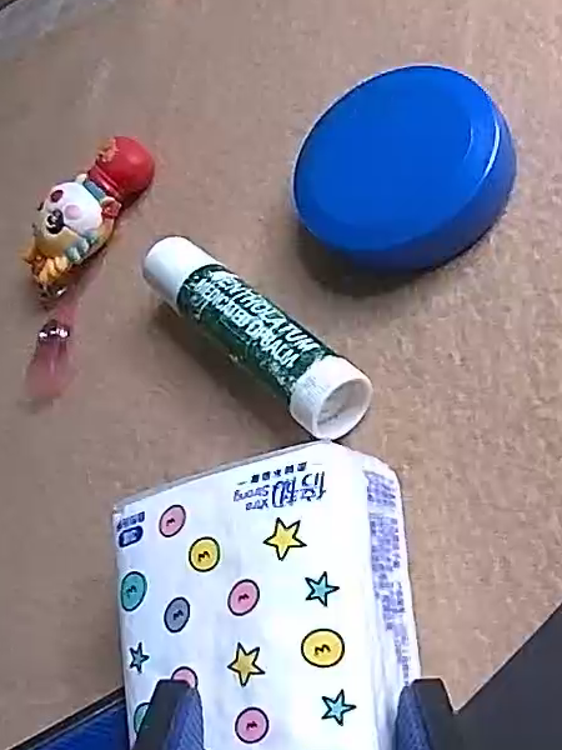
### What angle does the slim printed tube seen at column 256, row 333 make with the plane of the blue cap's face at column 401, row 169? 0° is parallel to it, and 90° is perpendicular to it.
1°

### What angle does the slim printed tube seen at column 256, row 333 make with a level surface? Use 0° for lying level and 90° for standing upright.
1°

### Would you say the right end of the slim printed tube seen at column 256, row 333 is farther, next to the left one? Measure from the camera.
nope

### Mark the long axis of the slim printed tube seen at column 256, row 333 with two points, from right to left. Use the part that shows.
column 358, row 422 and column 152, row 246

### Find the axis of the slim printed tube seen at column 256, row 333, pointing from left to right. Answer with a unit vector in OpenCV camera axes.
x=0.59, y=0.53, z=-0.61

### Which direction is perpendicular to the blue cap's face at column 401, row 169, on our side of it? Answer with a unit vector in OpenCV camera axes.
x=-0.54, y=-0.30, z=-0.79

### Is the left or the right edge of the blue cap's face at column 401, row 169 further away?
the left edge

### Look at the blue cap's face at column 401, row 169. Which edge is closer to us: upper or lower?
the lower edge

